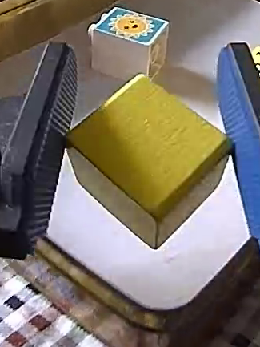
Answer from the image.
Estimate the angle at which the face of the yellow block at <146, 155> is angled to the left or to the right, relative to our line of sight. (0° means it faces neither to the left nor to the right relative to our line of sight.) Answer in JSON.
{"direction": "none", "degrees": 0}
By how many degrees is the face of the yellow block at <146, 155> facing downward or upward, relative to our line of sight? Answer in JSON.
{"direction": "up", "degrees": 21}
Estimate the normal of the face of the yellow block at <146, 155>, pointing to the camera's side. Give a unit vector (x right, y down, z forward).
x=-0.03, y=-0.33, z=-0.94
